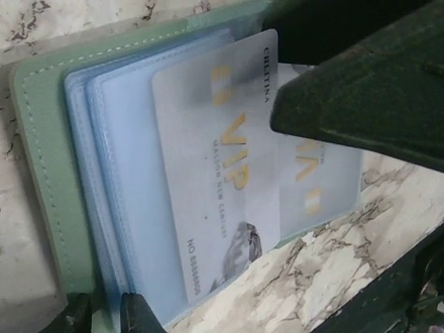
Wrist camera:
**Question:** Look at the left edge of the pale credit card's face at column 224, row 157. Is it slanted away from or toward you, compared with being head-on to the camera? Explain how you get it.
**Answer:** Normal (right, down, forward): [0.70, 0.22, -0.68]
Result: Toward me

